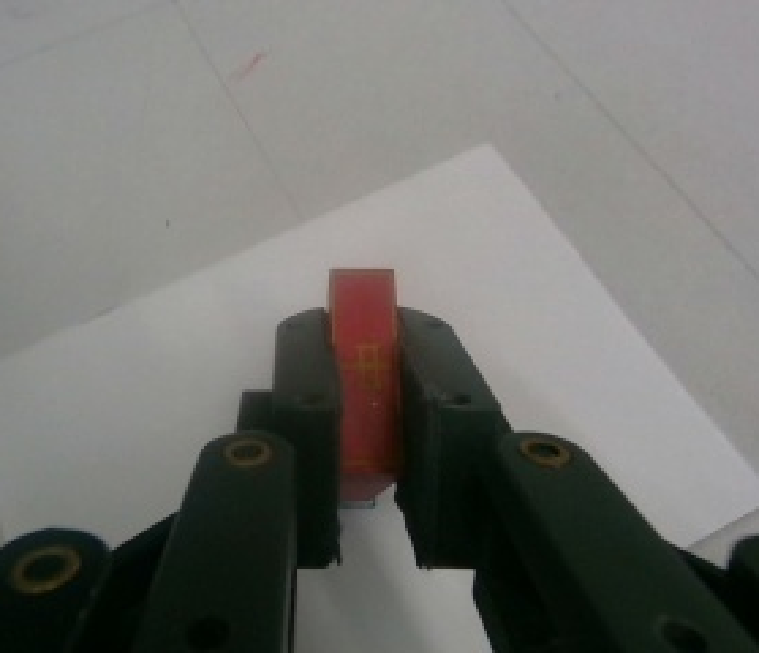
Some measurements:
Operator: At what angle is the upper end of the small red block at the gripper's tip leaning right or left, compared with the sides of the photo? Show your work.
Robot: Ends: upper (x=361, y=269); lower (x=374, y=501)
Result: 3 deg left.
